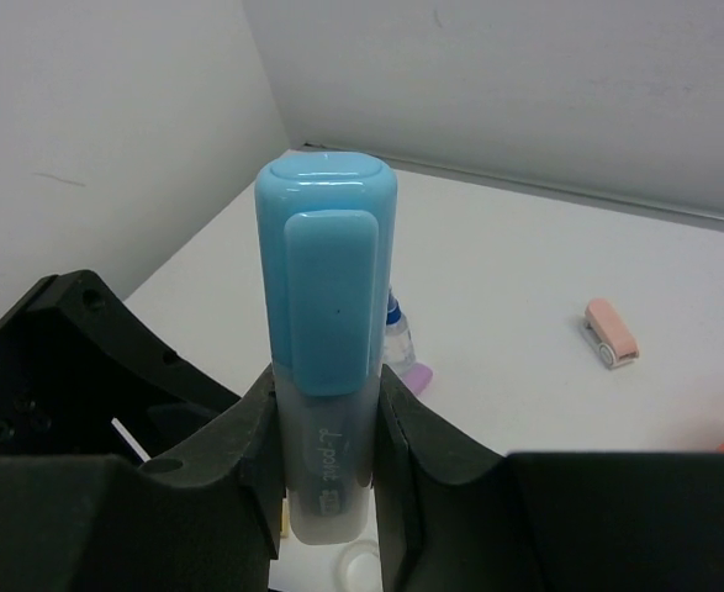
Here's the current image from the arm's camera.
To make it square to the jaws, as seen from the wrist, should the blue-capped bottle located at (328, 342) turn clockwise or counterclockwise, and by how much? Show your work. Ends: upper (324, 153); lower (332, 543)
Axis, lower to upper (right, down, forward): x=0.03, y=-0.78, z=-0.63
Fingers: x=-0.05, y=-0.74, z=0.67
Result: 0°
